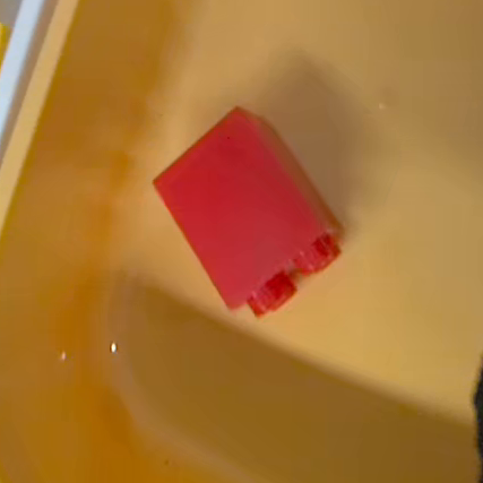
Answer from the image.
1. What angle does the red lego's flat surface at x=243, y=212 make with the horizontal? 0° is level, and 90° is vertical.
3 deg
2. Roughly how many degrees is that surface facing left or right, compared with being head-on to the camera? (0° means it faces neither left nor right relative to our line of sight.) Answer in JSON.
{"direction": "left", "degrees": 13}
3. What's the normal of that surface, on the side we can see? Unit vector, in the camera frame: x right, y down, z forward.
x=-0.22, y=-0.09, z=-0.97
